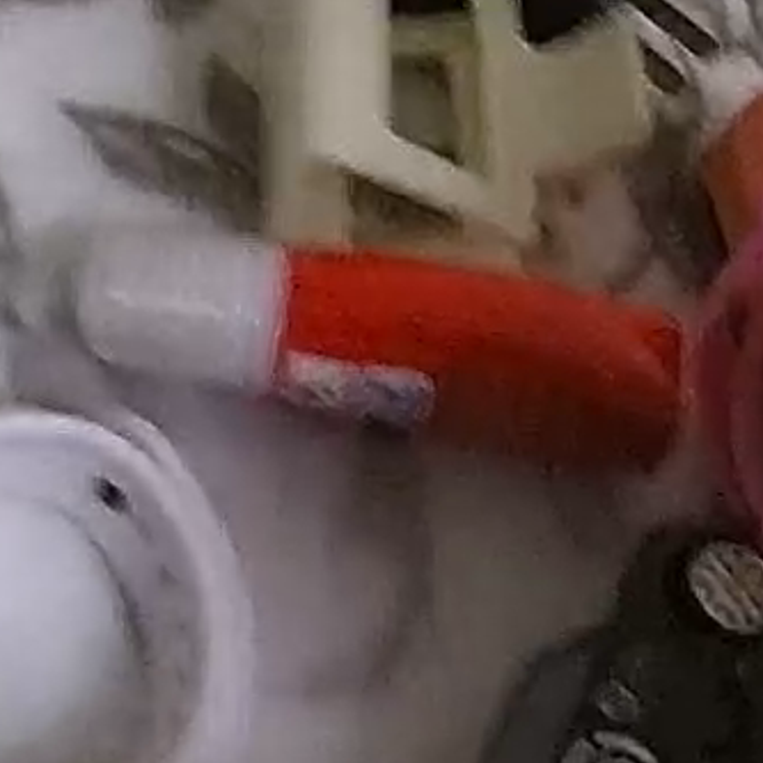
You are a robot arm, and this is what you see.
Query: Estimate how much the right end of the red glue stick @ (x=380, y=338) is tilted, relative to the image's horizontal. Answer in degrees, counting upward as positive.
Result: -10
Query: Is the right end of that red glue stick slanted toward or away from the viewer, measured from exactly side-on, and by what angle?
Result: away by 7 deg
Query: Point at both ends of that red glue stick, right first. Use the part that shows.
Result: (x=681, y=401) and (x=75, y=293)
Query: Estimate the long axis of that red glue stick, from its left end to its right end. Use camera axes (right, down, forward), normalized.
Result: [0.98, 0.15, 0.12]
